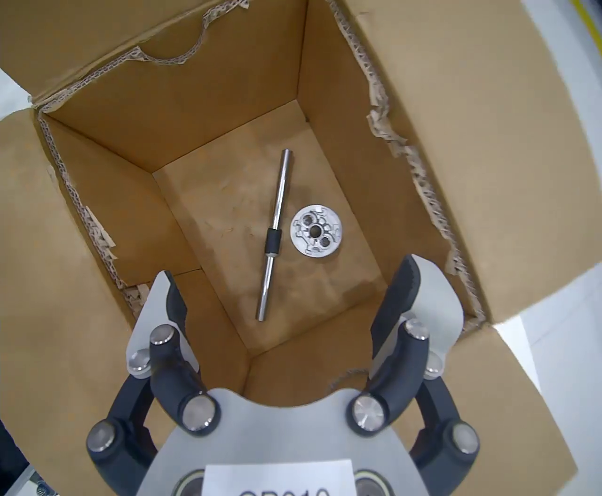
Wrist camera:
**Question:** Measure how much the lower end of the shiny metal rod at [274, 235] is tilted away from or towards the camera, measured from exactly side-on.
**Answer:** 0°

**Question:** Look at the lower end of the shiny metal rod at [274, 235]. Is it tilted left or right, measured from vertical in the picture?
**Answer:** left

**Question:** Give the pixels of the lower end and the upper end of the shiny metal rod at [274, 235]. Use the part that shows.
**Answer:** [260, 321] and [287, 149]

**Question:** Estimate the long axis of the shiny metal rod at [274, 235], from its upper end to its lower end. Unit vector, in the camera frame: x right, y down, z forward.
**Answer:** [-0.16, 0.99, 0.04]

